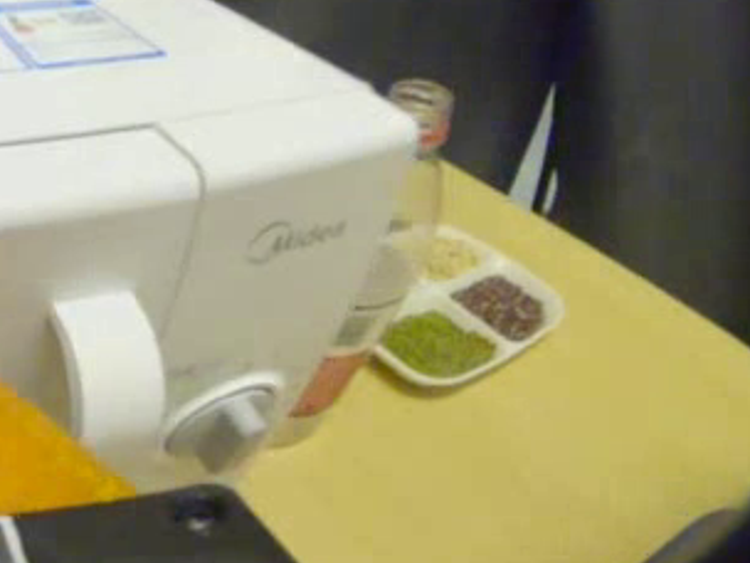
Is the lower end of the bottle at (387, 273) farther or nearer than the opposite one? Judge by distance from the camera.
Farther.
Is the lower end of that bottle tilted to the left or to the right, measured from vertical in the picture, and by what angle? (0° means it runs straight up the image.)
24 degrees to the left.
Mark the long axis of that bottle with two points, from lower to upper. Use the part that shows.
(289, 450) and (454, 85)
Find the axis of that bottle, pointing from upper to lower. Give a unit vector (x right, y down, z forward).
x=-0.29, y=0.80, z=0.52
